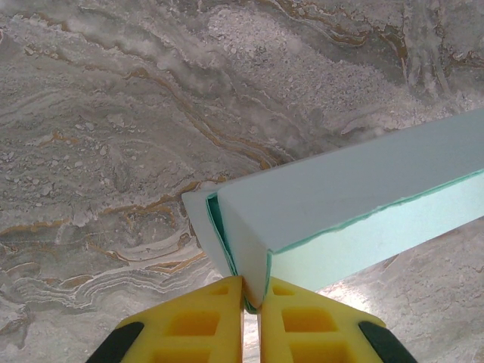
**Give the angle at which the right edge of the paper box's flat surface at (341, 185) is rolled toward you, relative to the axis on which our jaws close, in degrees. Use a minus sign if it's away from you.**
2

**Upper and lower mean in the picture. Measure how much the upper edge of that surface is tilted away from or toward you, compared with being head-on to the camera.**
Away from me by 57°.

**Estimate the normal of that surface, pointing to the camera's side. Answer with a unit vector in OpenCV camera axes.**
(-0.06, -0.84, -0.54)

